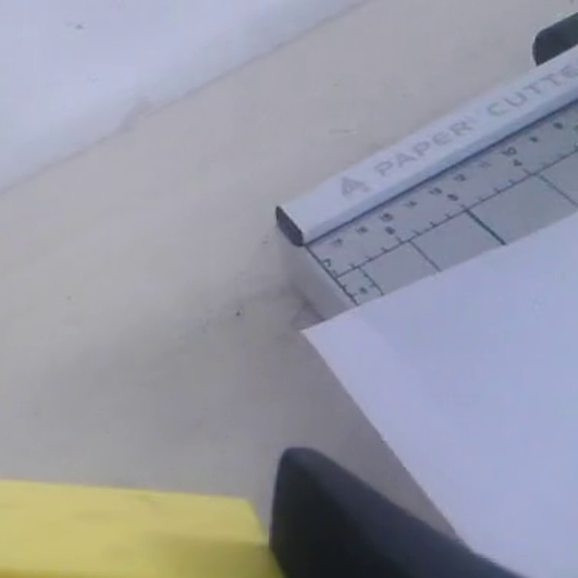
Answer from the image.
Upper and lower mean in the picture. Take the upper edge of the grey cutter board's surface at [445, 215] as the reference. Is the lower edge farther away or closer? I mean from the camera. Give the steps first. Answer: Normal (right, down, forward): [-0.08, -0.56, -0.82]
Result: closer
